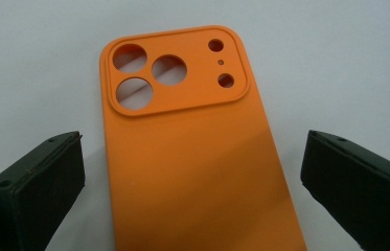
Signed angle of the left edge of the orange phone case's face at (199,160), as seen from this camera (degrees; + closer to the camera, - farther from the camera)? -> 8
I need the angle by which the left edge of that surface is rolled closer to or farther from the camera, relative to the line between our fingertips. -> 0°
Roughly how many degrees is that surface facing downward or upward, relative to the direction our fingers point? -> Up by 34°
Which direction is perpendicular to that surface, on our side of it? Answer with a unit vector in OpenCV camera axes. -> (0.11, -0.28, -0.95)
